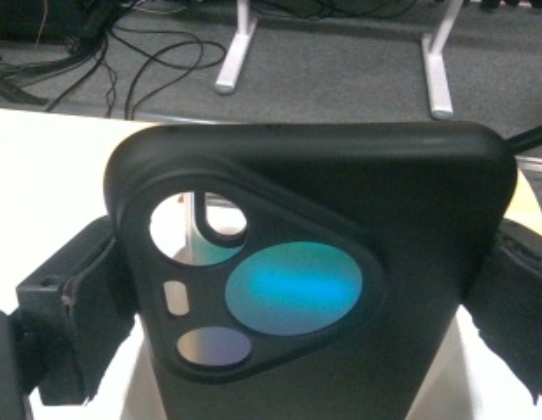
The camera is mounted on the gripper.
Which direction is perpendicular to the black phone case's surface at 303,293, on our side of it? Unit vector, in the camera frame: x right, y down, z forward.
x=0.04, y=0.49, z=-0.87

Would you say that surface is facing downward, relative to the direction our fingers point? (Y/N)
Y

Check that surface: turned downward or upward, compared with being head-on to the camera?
down

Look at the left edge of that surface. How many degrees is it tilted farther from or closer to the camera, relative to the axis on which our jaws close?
1° closer

